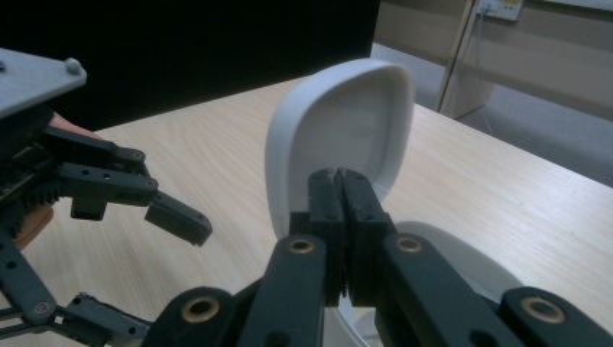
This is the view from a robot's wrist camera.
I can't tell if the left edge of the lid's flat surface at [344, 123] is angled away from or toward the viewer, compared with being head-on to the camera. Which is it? toward
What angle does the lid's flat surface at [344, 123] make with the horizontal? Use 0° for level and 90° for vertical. 85 deg
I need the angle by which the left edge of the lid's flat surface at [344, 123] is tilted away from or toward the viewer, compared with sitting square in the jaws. 40 deg toward
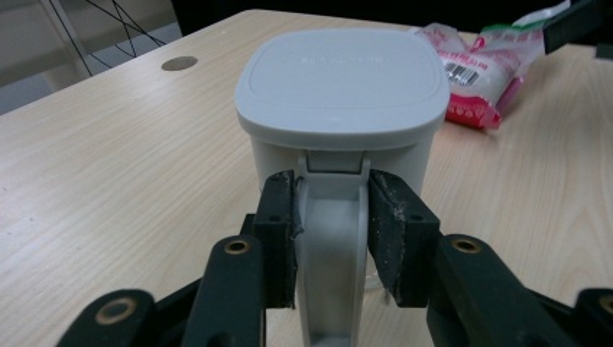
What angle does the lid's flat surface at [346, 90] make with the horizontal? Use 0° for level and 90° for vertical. 6 deg
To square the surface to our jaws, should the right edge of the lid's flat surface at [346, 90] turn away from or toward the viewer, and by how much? turn it 4 deg away from the viewer
